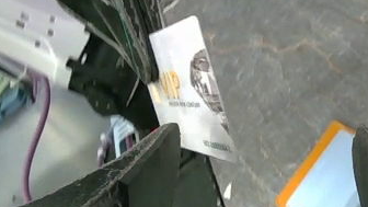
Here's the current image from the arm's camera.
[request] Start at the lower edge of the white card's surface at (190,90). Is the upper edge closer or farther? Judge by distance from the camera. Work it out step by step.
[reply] Normal (right, down, forward): x=-0.87, y=0.31, z=-0.38
Result: Closer.
